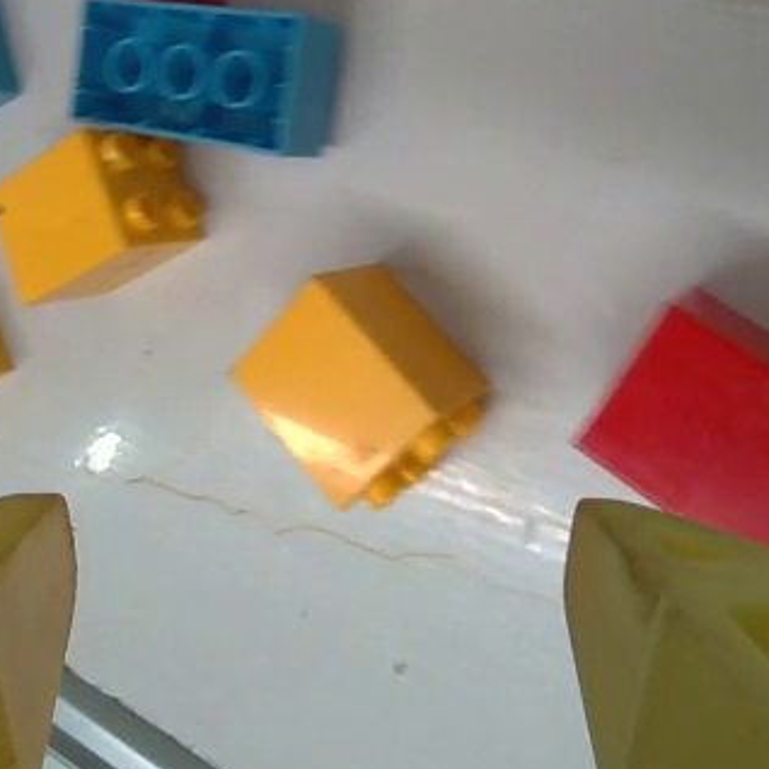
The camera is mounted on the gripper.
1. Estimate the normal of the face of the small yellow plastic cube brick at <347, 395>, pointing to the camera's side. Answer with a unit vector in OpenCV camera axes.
(-0.42, 0.19, -0.89)
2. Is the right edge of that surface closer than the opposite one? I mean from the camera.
yes
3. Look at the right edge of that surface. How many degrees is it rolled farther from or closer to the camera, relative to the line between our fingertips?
closer to the camera by 29 deg
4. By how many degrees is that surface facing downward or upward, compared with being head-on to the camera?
downward by 13 deg
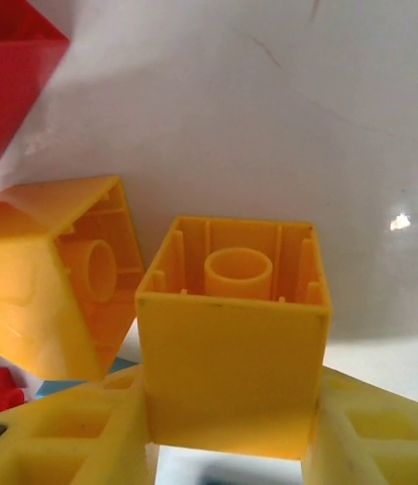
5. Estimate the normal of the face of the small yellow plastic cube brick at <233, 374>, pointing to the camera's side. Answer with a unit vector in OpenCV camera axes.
(-0.12, 0.42, -0.90)
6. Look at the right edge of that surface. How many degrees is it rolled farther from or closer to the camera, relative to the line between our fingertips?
closer to the camera by 4 deg
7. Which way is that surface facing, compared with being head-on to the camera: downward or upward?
downward
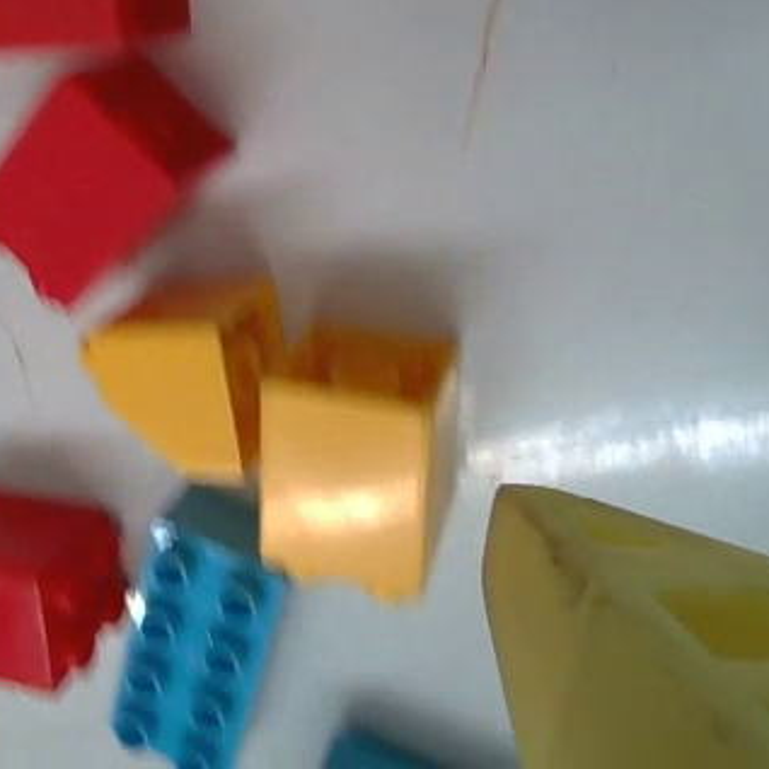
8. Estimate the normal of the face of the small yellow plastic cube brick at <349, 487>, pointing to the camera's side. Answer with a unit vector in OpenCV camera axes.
(-0.22, 0.41, -0.88)
